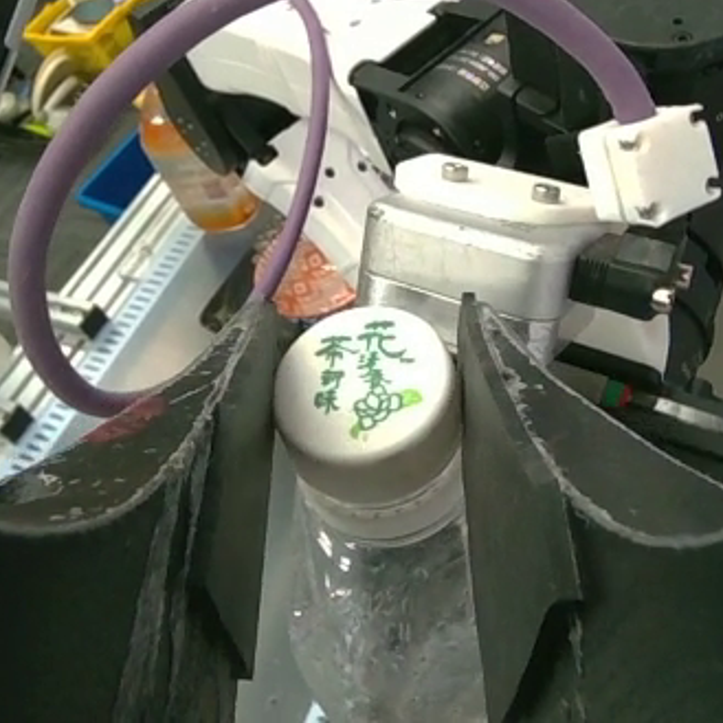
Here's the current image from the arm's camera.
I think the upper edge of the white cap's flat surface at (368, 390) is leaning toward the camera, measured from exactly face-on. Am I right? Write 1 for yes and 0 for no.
0

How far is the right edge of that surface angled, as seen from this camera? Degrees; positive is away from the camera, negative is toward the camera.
-8

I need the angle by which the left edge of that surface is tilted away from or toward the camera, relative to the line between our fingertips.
7° away.

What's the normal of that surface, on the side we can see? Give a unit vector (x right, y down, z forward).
[-0.13, -0.55, -0.83]

